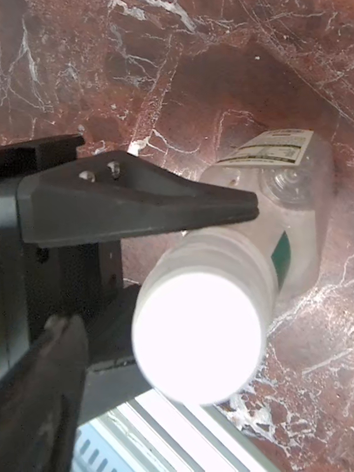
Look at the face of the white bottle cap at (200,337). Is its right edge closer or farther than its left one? closer
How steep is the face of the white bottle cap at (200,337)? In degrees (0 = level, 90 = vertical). 7 degrees
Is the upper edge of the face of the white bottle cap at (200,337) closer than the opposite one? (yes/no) yes
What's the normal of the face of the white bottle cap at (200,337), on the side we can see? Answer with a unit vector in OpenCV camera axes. (-0.30, 0.36, -0.89)
